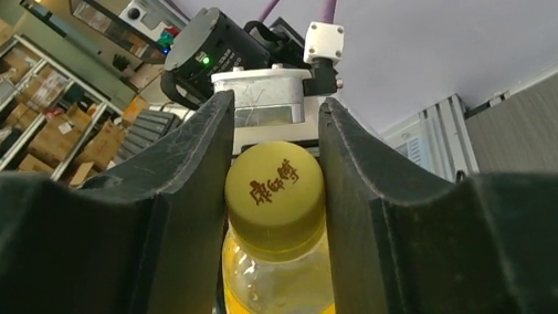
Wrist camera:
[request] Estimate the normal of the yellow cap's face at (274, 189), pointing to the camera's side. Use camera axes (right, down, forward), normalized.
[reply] [-0.03, -0.41, -0.91]
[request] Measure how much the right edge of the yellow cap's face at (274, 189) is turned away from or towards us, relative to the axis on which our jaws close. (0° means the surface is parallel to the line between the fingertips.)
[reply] Towards us by 2 degrees
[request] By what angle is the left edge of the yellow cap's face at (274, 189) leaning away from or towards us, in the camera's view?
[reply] Away from us by 3 degrees
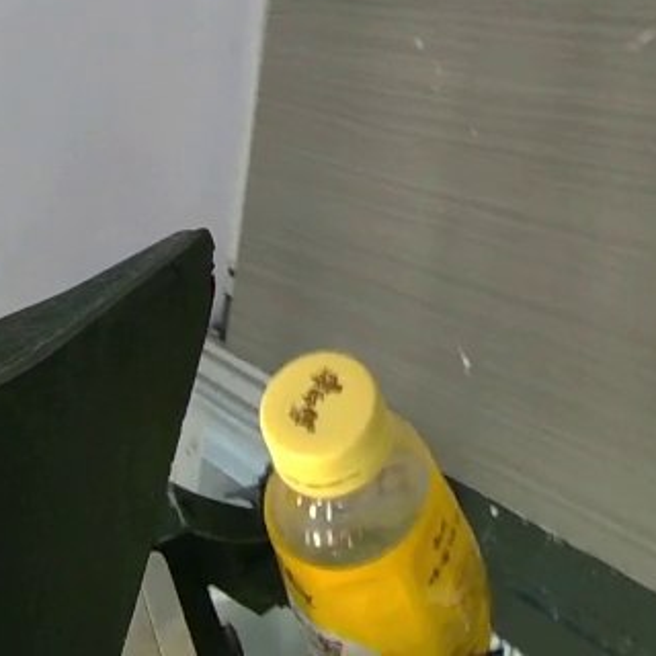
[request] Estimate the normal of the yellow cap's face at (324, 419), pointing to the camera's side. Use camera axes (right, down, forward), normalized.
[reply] [-0.15, -0.28, -0.95]
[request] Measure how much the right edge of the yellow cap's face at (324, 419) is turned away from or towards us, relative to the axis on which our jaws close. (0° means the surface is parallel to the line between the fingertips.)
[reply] Towards us by 1 degree
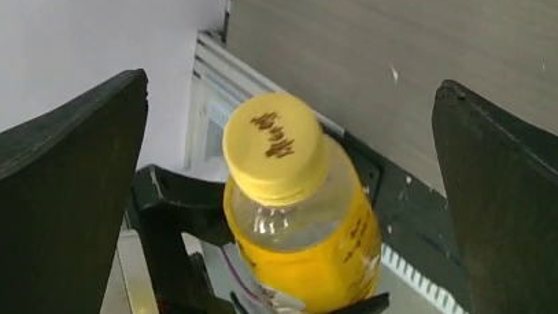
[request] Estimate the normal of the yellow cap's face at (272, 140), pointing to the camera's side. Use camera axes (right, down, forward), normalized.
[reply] [0.02, -0.01, -1.00]
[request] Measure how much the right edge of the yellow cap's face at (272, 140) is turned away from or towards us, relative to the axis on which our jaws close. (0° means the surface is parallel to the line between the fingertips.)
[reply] Away from us by 3 degrees
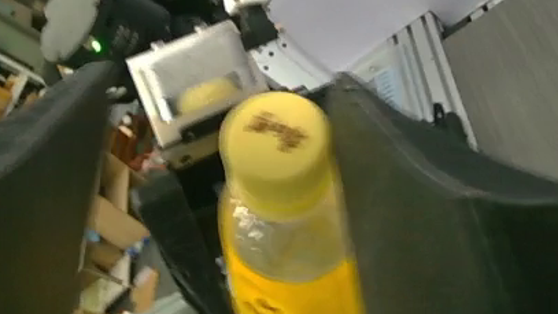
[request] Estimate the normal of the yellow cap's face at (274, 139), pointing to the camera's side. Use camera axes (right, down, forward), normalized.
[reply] [-0.37, -0.34, -0.86]
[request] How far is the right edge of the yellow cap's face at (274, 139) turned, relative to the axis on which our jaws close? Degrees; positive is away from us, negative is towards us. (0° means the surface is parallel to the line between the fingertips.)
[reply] -27
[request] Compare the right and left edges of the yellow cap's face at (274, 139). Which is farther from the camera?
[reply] The left edge
